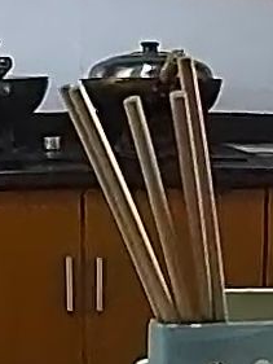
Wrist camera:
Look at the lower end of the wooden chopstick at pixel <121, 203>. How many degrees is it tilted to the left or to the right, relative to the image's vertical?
To the right by 23°
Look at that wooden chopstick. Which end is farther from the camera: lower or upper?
The lower end
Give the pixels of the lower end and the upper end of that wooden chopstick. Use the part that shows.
<169, 324> and <69, 84>
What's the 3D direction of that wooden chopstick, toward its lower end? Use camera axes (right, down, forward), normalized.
x=0.37, y=0.91, z=0.20
